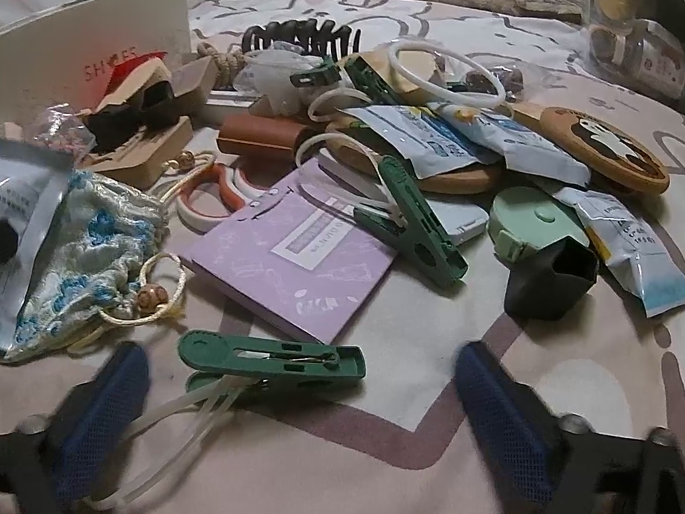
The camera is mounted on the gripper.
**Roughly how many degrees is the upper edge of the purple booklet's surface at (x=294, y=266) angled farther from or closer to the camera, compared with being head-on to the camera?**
Farther by 46 degrees.

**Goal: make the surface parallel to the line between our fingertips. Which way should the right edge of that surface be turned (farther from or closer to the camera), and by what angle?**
Turn it closer to the camera by 3 degrees.

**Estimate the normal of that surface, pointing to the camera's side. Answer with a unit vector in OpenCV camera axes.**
[0.12, -0.73, -0.67]

